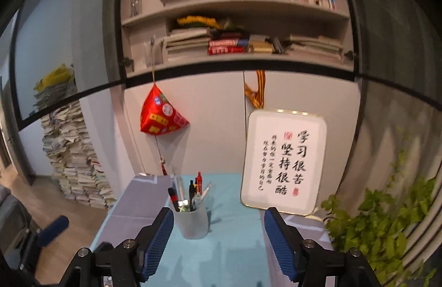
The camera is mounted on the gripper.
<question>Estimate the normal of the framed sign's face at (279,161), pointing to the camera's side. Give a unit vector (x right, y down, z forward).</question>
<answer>(-0.36, 0.00, -0.93)</answer>
